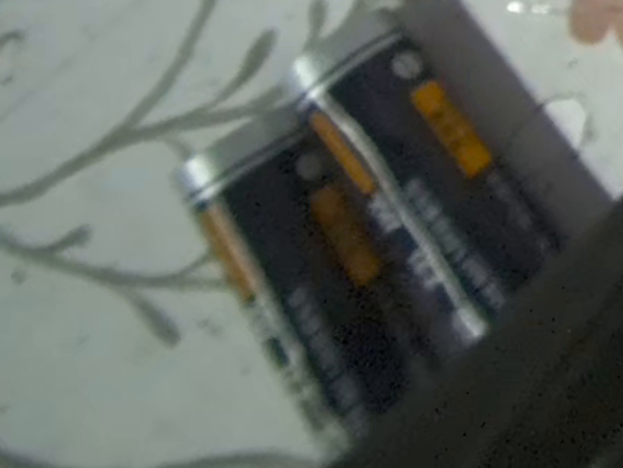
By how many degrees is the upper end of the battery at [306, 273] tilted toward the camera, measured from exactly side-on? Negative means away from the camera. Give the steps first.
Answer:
Ends: upper [233, 130]; lower [380, 419]
Axis, lower to upper (right, down, forward): x=-0.51, y=-0.86, z=-0.06
Result: 5
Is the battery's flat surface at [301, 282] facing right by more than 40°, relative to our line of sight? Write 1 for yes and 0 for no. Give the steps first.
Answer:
Normal (right, down, forward): x=-0.30, y=0.24, z=-0.92
Result: 0
